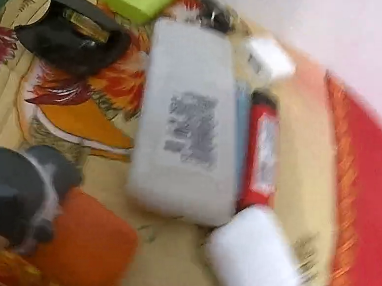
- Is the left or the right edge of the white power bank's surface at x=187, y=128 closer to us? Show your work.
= Normal (right, down, forward): x=0.35, y=-0.46, z=-0.82
Result: left
